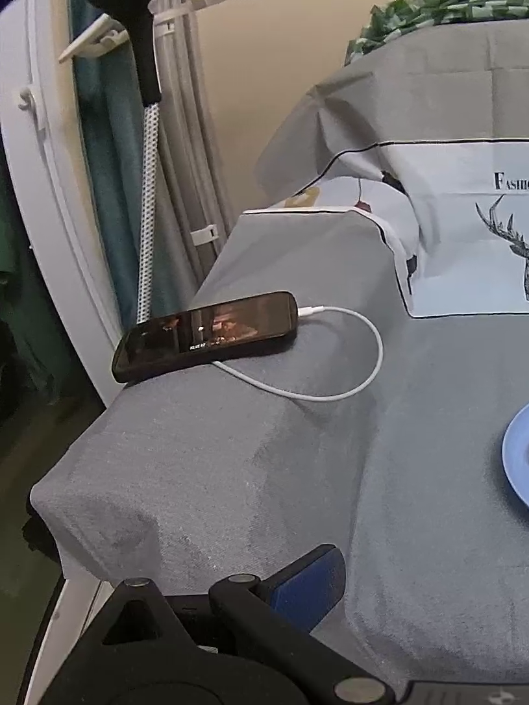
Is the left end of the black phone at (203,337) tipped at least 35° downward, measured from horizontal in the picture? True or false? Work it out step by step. Ends: left (110,362); right (298,316)
Result: false
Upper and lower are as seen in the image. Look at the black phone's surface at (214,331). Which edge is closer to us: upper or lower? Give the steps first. Normal (right, down, forward): [-0.20, -0.81, -0.55]
Result: lower
